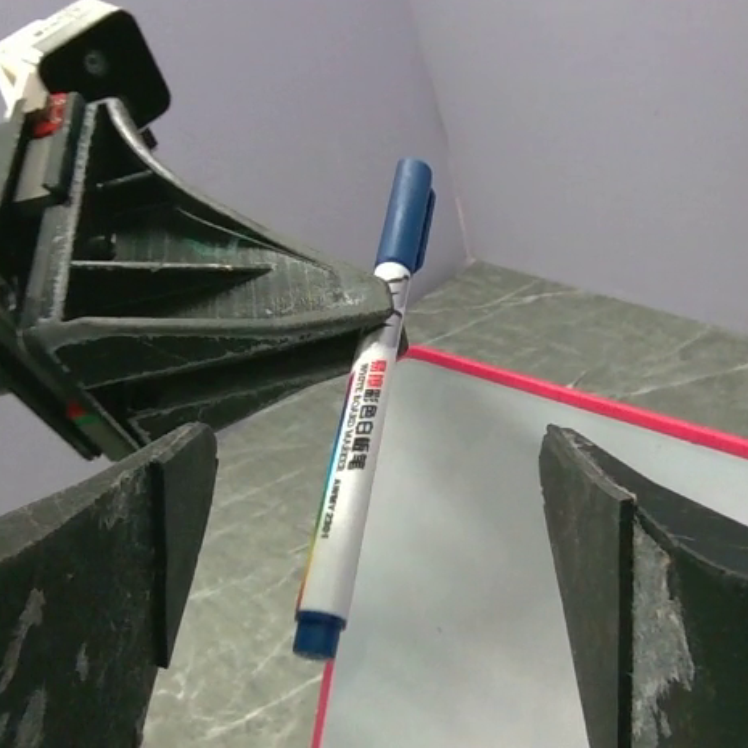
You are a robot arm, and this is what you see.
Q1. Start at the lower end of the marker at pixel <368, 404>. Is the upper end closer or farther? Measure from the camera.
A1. farther

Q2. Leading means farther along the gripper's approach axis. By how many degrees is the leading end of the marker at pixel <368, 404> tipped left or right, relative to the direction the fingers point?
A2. right by 9°

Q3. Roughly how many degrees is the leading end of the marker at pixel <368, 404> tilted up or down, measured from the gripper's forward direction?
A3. up by 7°

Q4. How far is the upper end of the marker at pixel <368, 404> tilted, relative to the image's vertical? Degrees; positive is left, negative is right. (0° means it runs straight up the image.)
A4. -13

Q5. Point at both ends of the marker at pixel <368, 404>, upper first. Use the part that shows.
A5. <422, 161> and <311, 658>

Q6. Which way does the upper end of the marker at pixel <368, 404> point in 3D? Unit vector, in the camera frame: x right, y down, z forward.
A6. (0.19, -0.84, 0.51)

